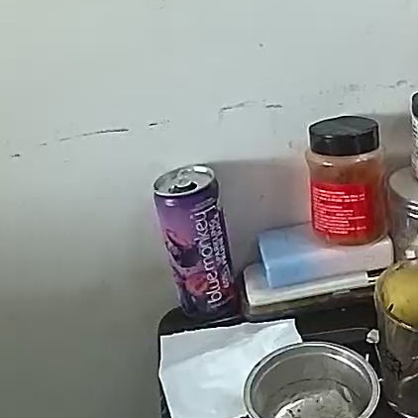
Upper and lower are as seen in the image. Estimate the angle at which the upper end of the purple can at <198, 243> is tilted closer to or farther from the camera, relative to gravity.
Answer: 2° farther from the camera
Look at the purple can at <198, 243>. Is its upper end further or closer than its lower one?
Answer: closer
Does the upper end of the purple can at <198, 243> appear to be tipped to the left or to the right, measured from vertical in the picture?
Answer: to the left
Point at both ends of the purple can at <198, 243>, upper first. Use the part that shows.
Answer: <181, 167> and <216, 319>
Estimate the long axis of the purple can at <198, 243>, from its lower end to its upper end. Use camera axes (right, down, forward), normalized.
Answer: x=-0.18, y=-0.87, z=-0.45
